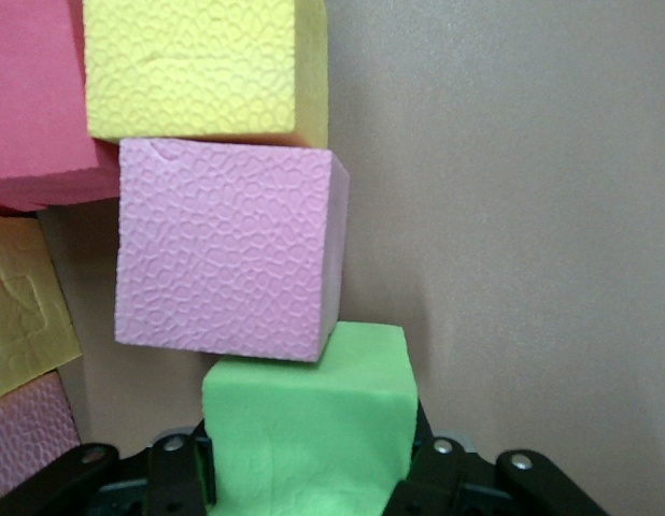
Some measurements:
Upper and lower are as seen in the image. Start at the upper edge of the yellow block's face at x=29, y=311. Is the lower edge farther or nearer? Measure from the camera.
Nearer
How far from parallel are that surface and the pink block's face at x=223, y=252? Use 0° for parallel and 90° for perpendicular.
79 deg
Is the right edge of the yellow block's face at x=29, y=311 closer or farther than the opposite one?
Farther
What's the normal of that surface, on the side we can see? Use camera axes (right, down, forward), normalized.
[0.97, -0.24, 0.06]
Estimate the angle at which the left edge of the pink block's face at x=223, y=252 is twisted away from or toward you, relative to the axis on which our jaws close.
Away by 4 deg
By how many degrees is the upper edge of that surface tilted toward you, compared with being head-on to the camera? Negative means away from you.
5
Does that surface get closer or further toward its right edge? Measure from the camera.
Closer
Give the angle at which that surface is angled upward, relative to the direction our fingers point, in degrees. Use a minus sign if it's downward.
-1
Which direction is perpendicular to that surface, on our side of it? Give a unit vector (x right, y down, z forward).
[-0.11, 0.10, -0.99]
